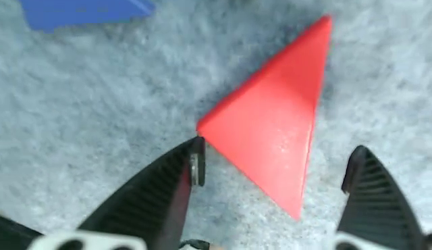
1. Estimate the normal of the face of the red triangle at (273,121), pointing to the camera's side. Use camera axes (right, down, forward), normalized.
[-0.11, 0.46, -0.88]
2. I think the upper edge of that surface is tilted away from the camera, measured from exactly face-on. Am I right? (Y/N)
N
